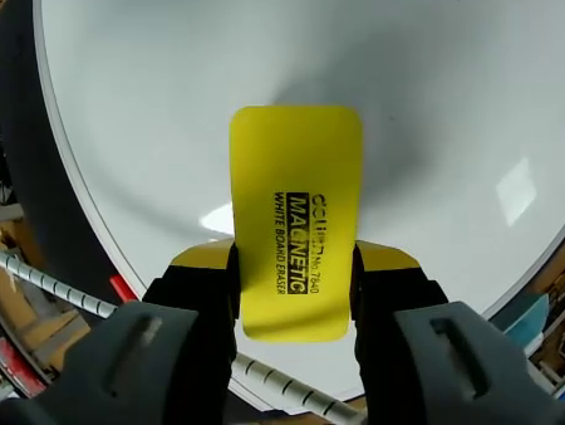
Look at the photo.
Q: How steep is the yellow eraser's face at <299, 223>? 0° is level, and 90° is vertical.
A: 1 deg.
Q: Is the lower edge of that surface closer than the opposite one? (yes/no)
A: No.
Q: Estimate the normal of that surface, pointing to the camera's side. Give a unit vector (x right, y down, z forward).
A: (-0.05, 0.30, -0.95)
